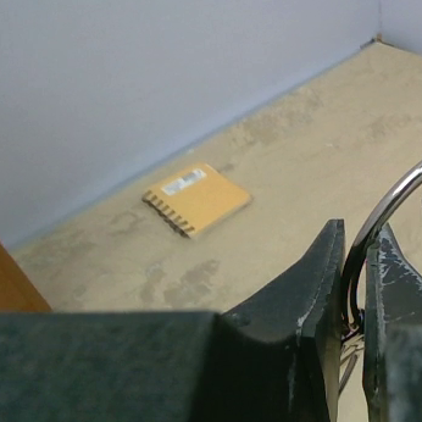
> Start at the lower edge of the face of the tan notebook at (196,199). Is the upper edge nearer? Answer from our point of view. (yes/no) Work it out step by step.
Normal (right, down, forward): [-0.20, -0.71, -0.67]
Result: no
